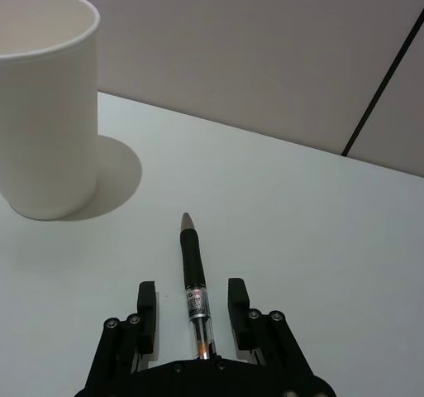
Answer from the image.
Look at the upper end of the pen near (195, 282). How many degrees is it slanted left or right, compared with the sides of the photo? Left by 8 degrees
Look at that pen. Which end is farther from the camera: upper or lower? Upper
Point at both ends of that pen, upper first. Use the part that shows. (185, 212) and (205, 359)
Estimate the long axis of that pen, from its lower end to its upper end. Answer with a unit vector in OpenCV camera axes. (-0.16, -0.76, 0.63)
